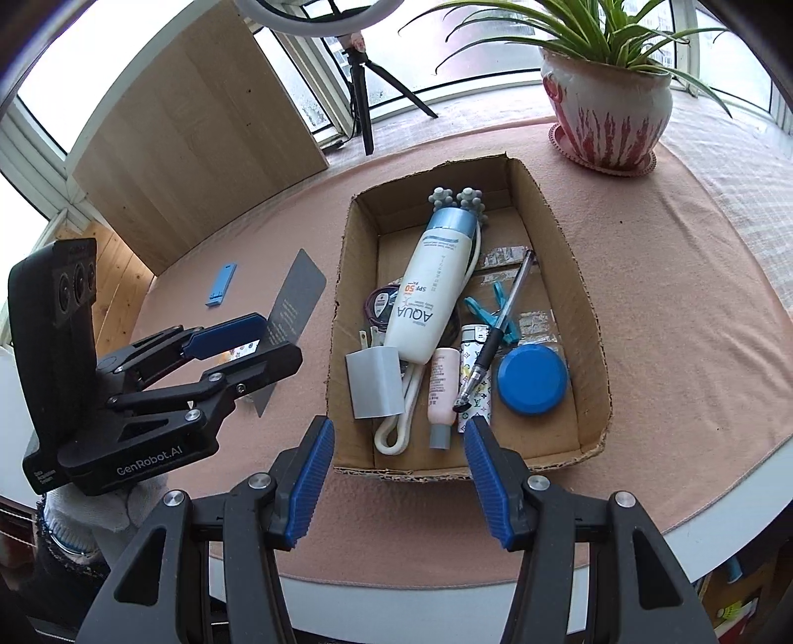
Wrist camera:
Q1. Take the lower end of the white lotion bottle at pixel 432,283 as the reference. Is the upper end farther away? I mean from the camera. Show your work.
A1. Ends: upper 460,207; lower 403,360
Axis, lower to upper (right, down, forward): x=0.35, y=-0.88, z=0.31
Result: yes

